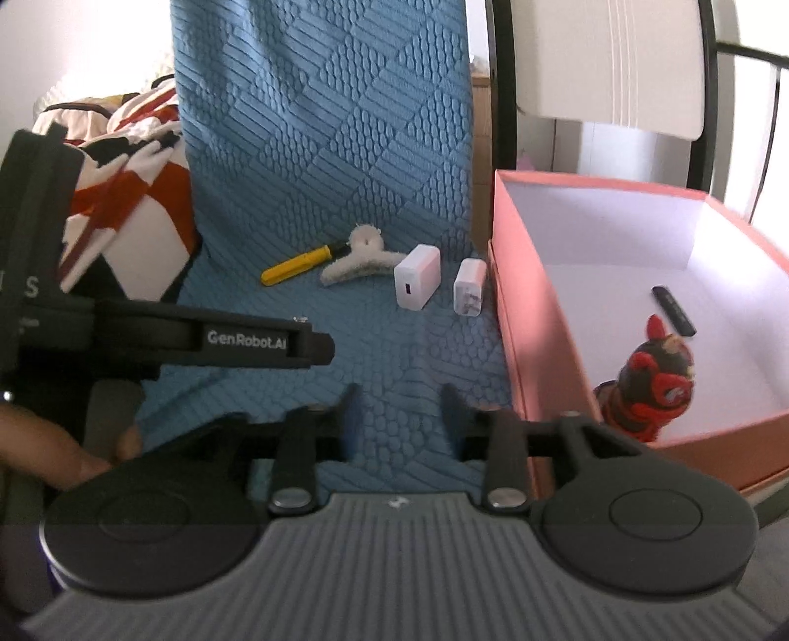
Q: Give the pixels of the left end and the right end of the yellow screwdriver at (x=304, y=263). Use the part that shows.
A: (x=260, y=282) and (x=349, y=244)
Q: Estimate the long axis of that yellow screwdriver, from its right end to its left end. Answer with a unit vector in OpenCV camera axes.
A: [-0.92, 0.38, -0.06]
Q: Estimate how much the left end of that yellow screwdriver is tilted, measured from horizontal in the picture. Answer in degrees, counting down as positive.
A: 23
